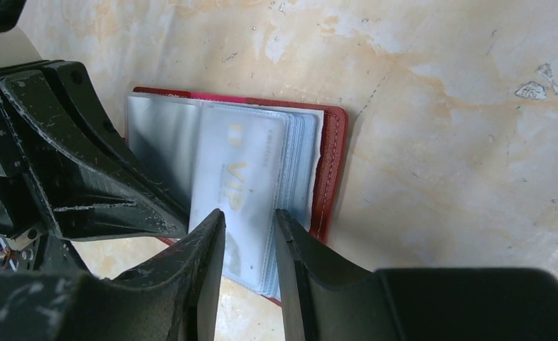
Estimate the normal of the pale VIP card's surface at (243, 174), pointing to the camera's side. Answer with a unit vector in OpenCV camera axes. [-0.51, 0.09, -0.85]
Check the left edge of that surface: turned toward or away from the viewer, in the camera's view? away from the viewer
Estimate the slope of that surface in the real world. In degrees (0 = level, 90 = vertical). 4°
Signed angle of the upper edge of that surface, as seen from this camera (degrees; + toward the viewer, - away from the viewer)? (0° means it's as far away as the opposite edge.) 7
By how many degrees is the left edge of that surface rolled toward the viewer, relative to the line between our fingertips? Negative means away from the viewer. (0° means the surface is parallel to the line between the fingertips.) -35
